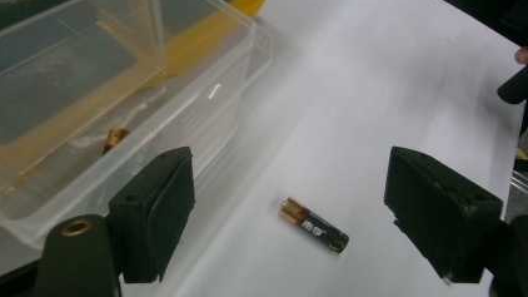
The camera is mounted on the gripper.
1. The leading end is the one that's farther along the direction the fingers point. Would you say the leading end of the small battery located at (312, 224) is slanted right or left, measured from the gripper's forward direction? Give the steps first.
Ends: left (281, 204); right (345, 245)
Axis, right to left (right, down, forward): x=-0.84, y=-0.52, z=0.16
Fingers: x=0.00, y=-0.31, z=0.95
Result: left
